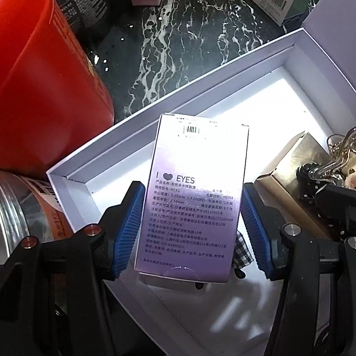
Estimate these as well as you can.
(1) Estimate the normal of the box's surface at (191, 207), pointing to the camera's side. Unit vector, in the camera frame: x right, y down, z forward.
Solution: [-0.06, -0.08, -0.99]
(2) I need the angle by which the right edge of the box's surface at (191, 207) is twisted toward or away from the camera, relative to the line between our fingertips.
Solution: Toward the camera by 1°.
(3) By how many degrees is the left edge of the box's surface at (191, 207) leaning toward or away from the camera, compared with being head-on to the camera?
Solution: 0°.
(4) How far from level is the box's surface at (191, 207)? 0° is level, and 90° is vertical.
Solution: 2°.
